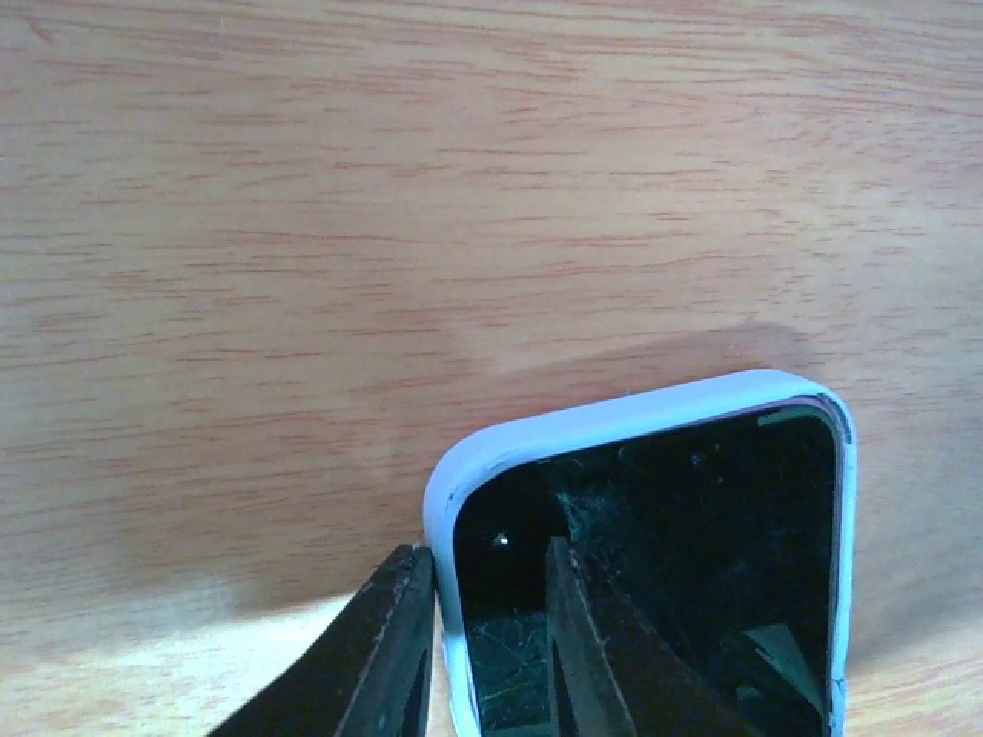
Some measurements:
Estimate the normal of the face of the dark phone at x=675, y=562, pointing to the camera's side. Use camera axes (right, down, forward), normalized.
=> x=0.26, y=0.25, z=-0.93
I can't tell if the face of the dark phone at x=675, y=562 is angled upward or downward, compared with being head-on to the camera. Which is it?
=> down
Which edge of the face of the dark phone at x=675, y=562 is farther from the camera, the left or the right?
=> right
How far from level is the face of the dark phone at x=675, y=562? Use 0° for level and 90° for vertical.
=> 1°
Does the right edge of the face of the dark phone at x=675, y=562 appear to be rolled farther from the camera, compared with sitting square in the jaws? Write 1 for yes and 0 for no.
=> 1
